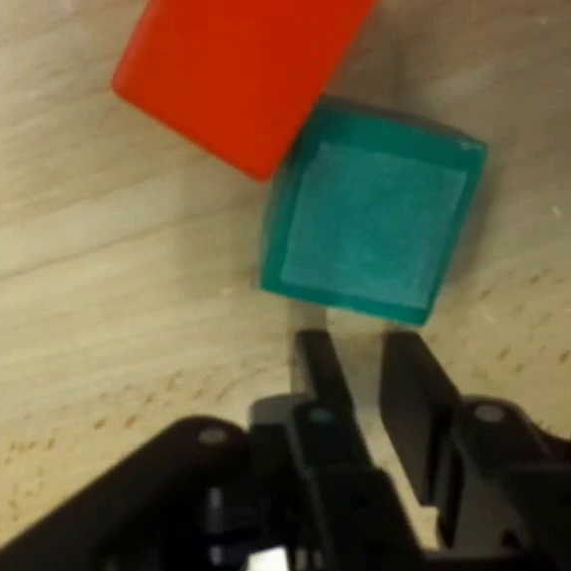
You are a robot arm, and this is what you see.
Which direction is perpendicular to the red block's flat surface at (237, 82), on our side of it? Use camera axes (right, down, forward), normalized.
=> (0.04, 0.36, -0.93)
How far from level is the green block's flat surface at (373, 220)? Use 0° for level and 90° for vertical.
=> 2°
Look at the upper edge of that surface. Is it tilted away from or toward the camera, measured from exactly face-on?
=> Toward
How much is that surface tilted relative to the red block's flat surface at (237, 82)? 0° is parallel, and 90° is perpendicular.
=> 1°
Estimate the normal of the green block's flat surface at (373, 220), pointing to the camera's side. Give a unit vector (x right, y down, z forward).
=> (0.03, 0.37, -0.93)
